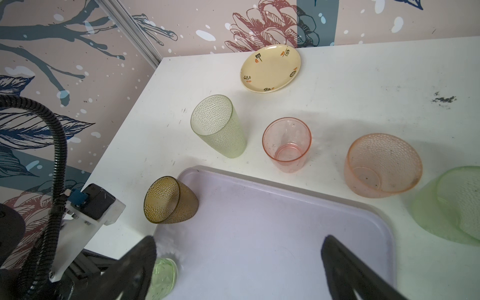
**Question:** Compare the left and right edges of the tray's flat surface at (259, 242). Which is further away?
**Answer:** Left.

